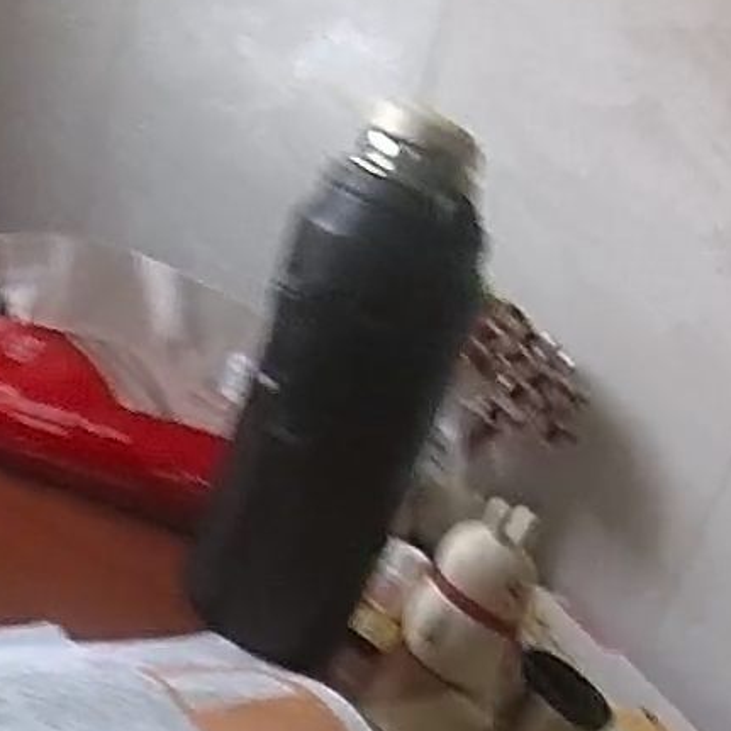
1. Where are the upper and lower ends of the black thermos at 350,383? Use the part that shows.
423,110 and 252,654
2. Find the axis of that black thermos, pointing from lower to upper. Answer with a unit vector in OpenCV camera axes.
(0.36, -0.93, -0.11)
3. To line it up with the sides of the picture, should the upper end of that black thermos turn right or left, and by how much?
Turn it left by 17°.
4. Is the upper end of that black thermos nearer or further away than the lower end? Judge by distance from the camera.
Nearer.
